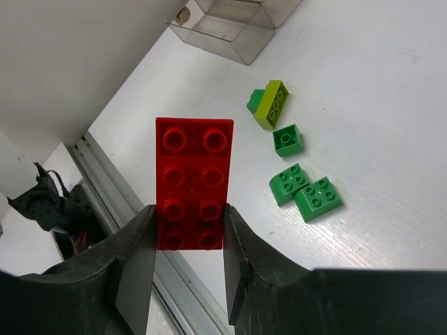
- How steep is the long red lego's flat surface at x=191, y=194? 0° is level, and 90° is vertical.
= 57 deg
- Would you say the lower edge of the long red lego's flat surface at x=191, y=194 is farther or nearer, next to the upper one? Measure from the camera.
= Farther
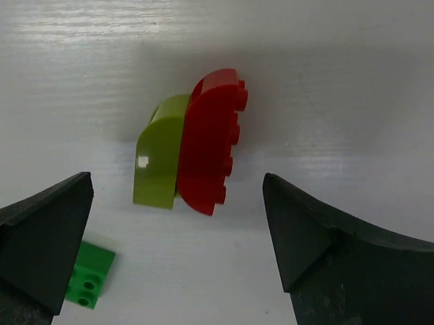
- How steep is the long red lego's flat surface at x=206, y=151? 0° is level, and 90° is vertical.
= 2 deg
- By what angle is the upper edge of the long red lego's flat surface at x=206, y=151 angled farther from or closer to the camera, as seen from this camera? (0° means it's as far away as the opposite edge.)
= 25 deg closer to the camera
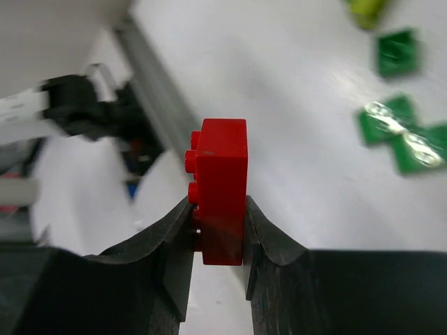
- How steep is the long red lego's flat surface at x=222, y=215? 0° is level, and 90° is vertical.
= 49 deg
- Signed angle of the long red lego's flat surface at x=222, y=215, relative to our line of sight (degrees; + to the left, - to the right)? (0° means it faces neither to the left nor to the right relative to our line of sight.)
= 6
